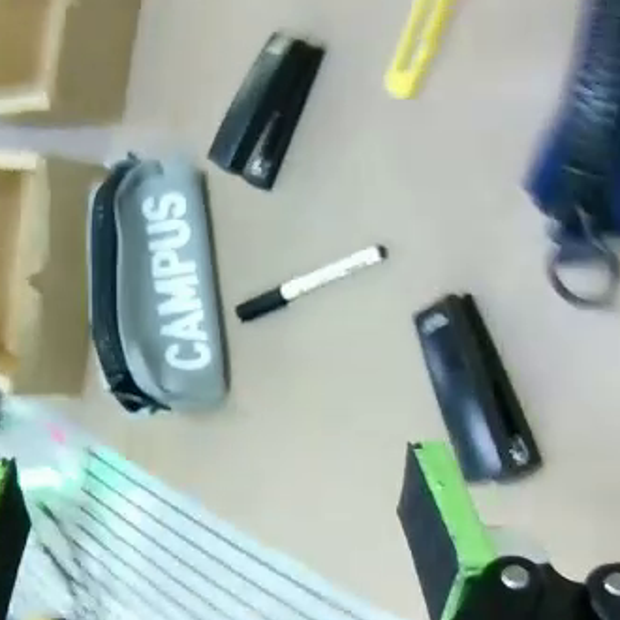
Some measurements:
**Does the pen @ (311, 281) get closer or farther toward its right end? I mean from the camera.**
Closer.

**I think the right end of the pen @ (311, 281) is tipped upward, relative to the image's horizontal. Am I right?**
Yes.

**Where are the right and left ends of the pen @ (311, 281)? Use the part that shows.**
(385, 247) and (237, 315)

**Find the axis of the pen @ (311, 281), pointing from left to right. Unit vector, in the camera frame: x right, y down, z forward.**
x=0.78, y=-0.33, z=-0.54

